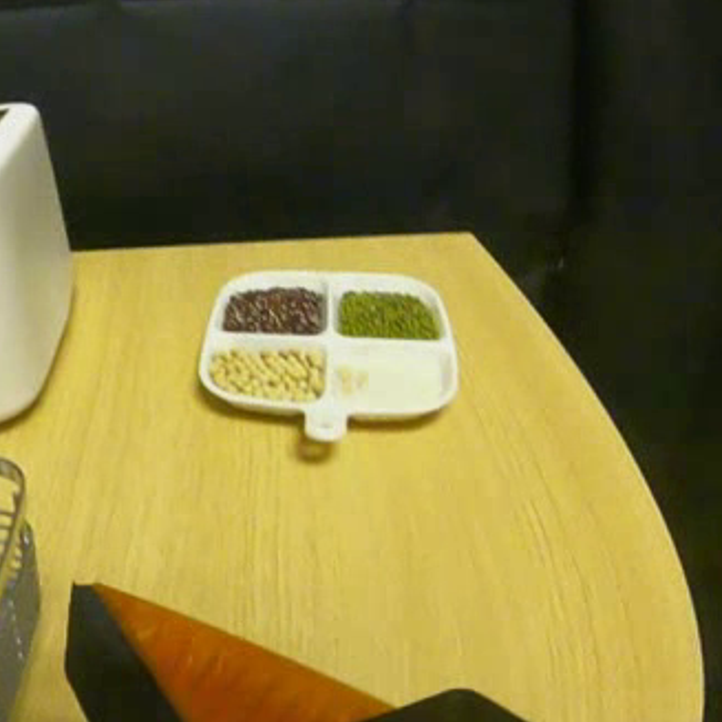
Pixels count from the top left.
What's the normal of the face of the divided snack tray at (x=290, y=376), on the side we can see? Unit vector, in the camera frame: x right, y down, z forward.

(0.10, -0.79, -0.61)

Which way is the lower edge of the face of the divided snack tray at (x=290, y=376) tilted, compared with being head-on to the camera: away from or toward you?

toward

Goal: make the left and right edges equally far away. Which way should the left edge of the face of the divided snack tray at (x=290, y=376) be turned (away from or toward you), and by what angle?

turn it 4° away from me

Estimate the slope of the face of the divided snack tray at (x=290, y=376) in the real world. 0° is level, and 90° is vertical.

3°

